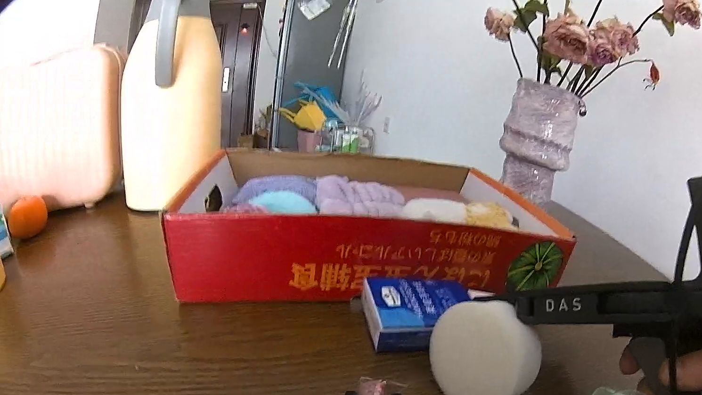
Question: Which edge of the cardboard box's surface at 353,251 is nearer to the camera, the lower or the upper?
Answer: upper

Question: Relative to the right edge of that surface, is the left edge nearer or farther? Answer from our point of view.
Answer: nearer

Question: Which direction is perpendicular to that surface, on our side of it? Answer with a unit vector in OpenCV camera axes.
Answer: (0.14, 0.38, -0.91)

